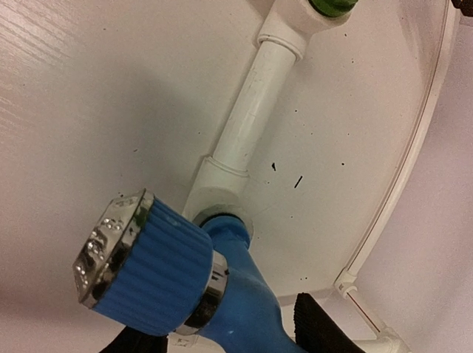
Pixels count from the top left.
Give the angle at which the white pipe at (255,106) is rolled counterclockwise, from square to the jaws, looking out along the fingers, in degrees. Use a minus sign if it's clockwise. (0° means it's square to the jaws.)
-22
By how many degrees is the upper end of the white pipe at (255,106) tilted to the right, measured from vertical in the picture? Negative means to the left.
22
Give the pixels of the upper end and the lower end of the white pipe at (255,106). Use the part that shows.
(280,45) and (230,167)
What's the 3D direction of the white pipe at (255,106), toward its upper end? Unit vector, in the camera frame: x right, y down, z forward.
x=0.37, y=-0.90, z=-0.21
